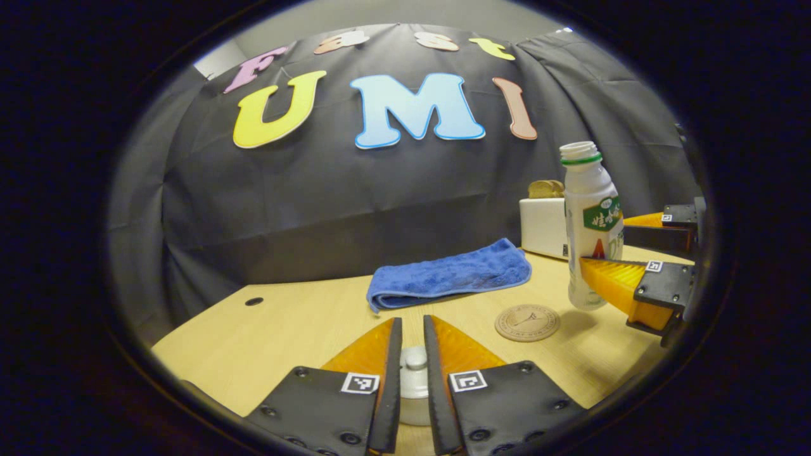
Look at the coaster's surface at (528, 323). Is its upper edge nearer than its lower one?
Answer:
No
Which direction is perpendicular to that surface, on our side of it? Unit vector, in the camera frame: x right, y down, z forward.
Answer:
x=-0.16, y=-0.98, z=-0.08
